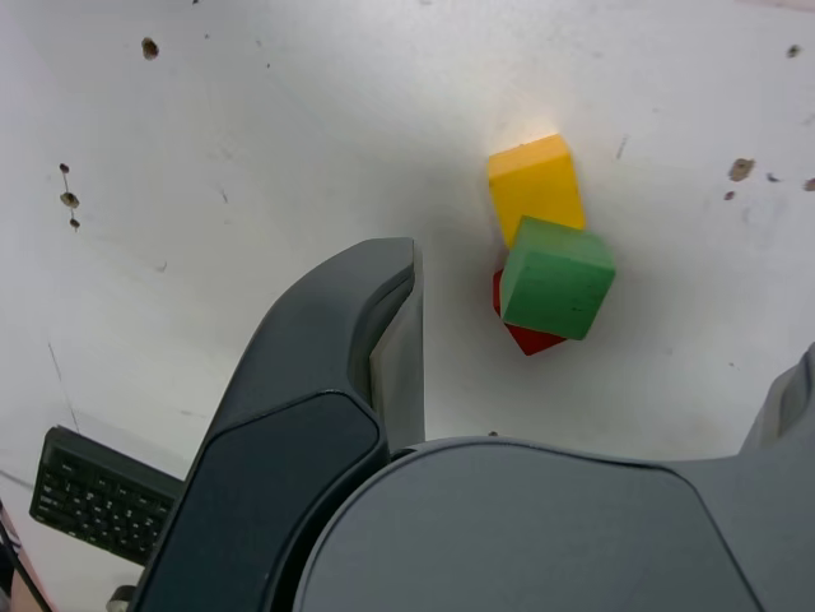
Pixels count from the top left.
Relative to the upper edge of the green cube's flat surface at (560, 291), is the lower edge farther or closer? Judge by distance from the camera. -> farther
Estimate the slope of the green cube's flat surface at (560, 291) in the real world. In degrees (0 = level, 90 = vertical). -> 3°
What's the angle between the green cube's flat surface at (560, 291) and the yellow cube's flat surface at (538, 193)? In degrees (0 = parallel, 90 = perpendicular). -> 2°
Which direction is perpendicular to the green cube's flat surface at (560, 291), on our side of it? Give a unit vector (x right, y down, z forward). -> (-0.17, 0.53, -0.83)
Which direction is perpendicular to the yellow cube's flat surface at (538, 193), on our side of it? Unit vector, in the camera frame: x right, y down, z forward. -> (-0.15, 0.52, -0.84)
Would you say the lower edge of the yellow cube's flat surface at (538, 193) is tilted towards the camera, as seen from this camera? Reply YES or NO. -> NO
